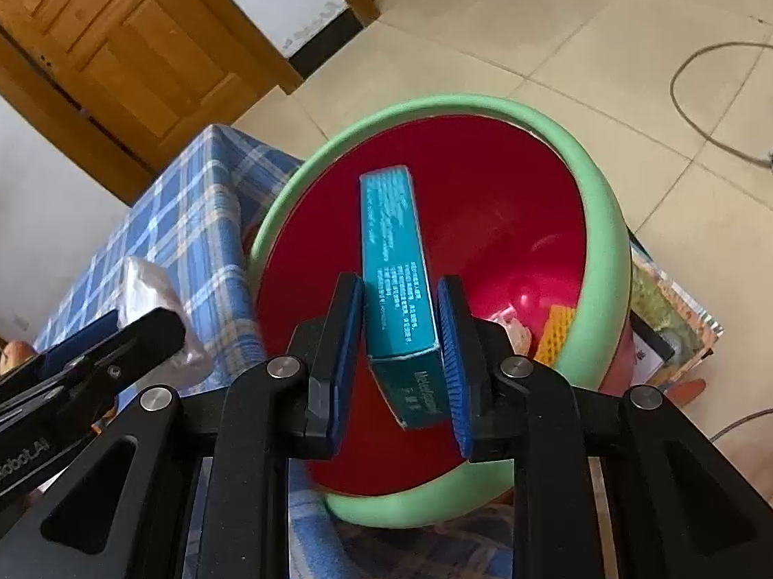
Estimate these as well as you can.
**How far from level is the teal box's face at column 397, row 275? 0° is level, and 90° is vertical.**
26°.

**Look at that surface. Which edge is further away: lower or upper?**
The upper edge.

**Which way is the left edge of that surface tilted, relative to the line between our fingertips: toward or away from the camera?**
Away from the camera.

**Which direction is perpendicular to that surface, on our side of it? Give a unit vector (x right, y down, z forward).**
[-0.16, -0.65, -0.74]

